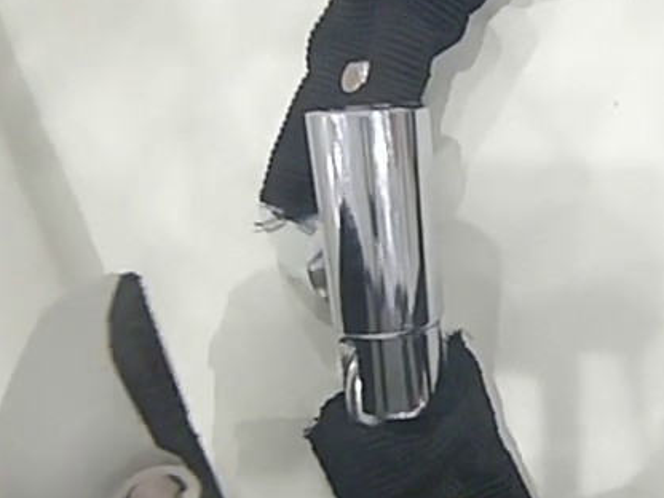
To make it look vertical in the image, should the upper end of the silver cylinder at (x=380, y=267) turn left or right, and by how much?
turn it 4° right

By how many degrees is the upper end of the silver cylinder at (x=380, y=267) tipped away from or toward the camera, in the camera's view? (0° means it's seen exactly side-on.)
12° toward the camera

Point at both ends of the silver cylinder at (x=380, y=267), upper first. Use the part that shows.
(x=370, y=107) and (x=391, y=422)

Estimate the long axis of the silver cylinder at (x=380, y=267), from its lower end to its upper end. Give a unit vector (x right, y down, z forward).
(-0.07, -0.98, -0.17)

